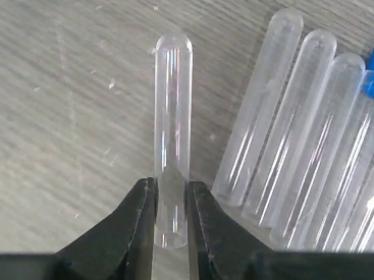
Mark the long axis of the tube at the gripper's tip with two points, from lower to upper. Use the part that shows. (169, 247) and (174, 33)
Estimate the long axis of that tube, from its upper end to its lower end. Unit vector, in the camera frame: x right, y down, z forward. (-0.02, 1.00, 0.03)
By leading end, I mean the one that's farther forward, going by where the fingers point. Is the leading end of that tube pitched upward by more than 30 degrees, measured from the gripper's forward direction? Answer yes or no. Yes.
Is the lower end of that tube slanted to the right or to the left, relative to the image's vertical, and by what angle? 1 degree left.
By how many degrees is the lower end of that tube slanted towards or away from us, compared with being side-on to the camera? 2 degrees away.
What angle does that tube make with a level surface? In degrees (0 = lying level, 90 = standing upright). 3 degrees.
